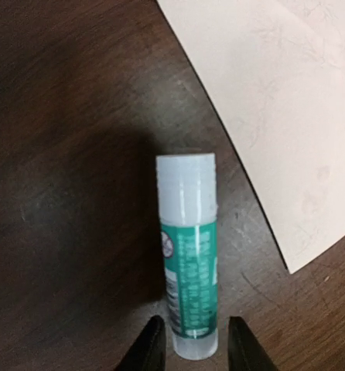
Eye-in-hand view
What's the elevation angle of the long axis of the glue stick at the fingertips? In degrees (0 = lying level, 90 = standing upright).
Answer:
0 degrees.
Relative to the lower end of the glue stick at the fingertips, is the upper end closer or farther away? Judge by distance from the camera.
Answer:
Closer.
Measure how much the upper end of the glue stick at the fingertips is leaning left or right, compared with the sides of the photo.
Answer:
3 degrees left.
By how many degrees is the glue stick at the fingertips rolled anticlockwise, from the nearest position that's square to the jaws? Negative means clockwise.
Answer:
3
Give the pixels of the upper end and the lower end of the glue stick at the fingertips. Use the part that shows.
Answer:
185,155 and 196,359
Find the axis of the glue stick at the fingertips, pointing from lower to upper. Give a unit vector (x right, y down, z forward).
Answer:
x=-0.06, y=-0.98, z=-0.17
